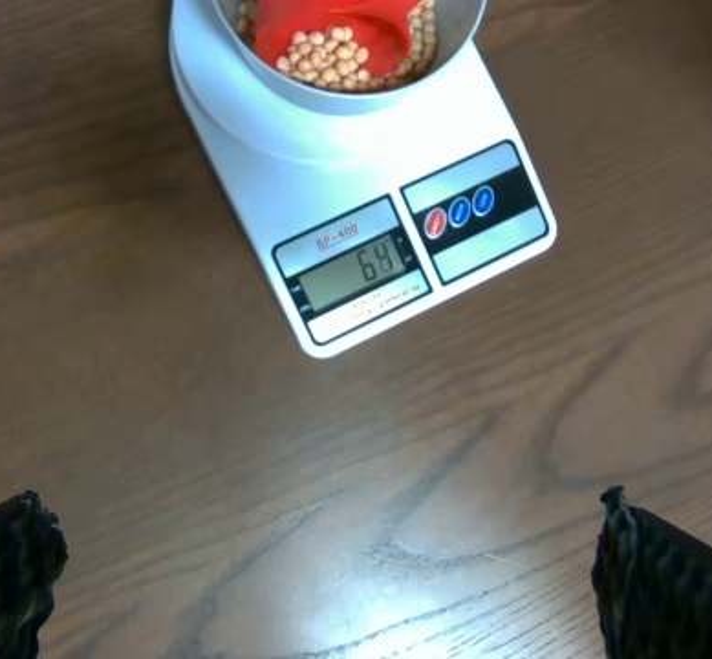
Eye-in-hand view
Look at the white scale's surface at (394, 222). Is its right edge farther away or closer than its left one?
Farther away

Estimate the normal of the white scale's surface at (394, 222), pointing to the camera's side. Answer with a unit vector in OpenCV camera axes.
(0.20, 0.03, -0.98)

